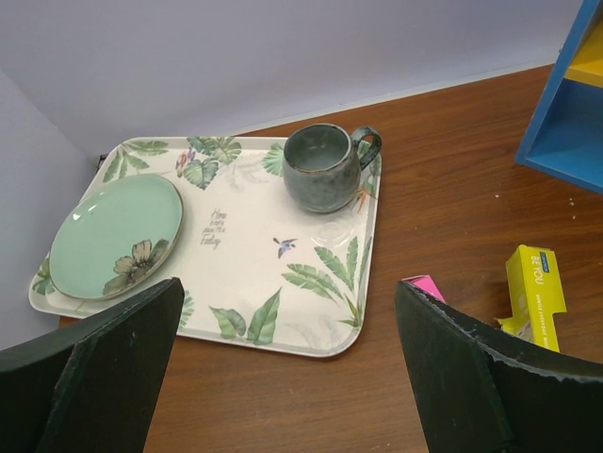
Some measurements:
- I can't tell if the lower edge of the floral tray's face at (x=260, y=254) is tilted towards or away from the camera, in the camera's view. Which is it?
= towards
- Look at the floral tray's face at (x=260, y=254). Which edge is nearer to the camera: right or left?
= right
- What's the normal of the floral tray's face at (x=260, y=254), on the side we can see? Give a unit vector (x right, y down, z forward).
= (-0.18, -0.54, -0.82)
